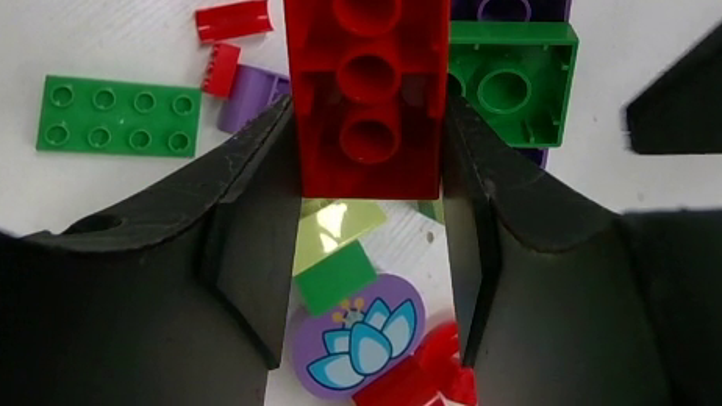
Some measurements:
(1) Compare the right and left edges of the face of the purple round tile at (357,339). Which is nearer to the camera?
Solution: left
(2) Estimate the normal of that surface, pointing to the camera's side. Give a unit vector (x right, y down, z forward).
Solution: [0.20, -0.03, -0.98]
